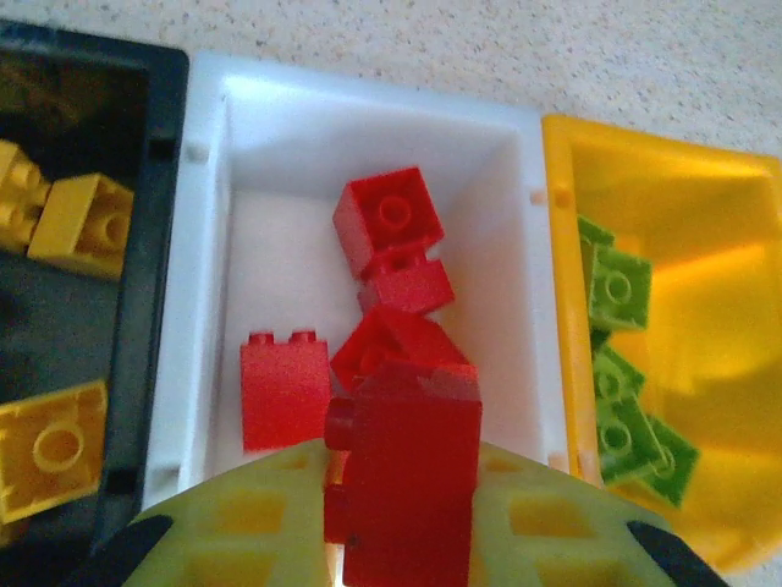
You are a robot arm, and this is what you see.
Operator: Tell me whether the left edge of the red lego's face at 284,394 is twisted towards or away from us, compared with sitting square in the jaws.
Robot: Towards.
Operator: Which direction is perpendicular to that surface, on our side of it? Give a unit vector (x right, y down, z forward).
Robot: (0.27, -0.22, -0.94)
